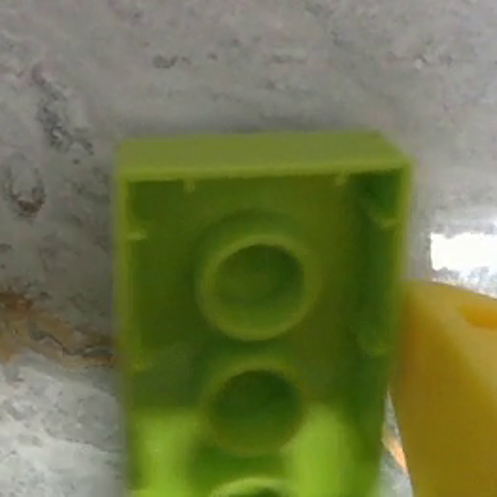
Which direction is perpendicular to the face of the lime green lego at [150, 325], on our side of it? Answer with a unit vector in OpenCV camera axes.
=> x=0.16, y=0.50, z=-0.85
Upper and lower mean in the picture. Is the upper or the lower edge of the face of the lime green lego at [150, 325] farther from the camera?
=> lower
